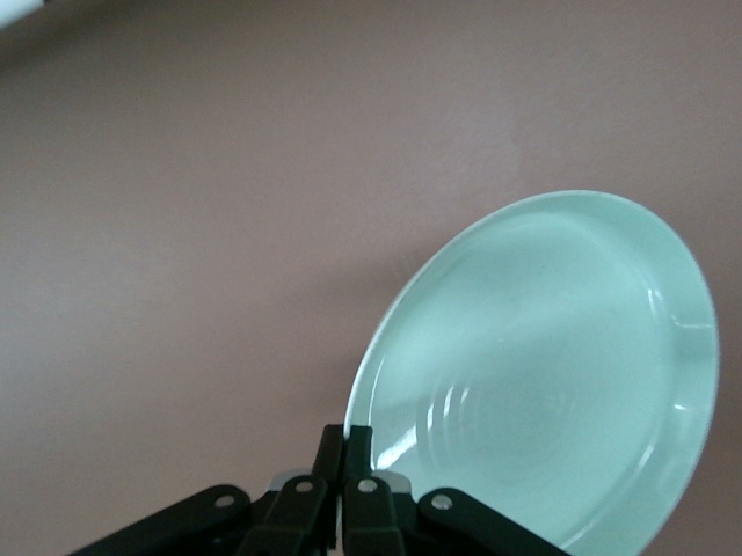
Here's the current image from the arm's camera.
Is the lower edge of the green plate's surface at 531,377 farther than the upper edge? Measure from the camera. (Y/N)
Y
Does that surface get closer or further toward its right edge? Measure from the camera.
further
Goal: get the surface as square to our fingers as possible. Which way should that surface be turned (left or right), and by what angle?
turn it 7 deg left
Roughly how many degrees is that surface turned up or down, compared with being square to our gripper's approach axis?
8 deg down
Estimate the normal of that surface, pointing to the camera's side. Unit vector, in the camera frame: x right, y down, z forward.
(0.11, 0.21, -0.97)
